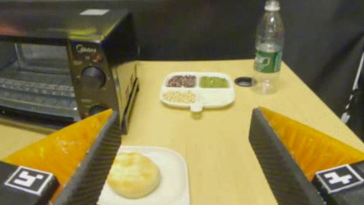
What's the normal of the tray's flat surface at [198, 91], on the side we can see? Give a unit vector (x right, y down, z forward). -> [-0.01, -0.81, -0.58]
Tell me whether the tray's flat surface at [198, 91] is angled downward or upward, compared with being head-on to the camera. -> Up.
